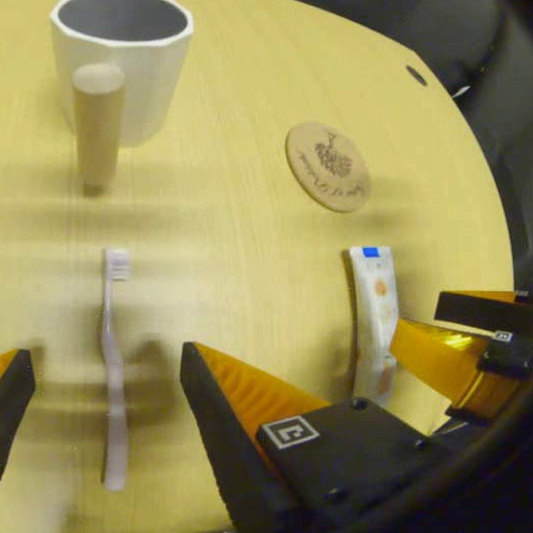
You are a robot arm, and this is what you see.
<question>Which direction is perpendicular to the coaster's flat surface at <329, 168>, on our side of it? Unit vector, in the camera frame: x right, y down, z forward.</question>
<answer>x=0.50, y=-0.17, z=-0.85</answer>
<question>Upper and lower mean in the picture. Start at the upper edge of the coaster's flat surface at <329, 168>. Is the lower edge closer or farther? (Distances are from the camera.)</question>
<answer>closer</answer>
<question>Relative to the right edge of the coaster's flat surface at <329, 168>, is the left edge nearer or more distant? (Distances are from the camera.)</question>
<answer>nearer</answer>
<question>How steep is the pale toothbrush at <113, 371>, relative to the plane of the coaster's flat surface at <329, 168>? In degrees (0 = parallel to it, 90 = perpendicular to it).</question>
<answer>2 degrees</answer>
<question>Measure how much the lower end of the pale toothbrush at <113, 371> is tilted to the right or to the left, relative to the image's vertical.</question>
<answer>right by 3 degrees</answer>
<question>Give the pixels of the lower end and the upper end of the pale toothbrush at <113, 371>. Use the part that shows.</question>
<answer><119, 491> and <106, 248></answer>
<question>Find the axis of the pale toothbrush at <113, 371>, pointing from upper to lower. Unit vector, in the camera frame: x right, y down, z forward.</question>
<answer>x=0.18, y=0.97, z=-0.14</answer>
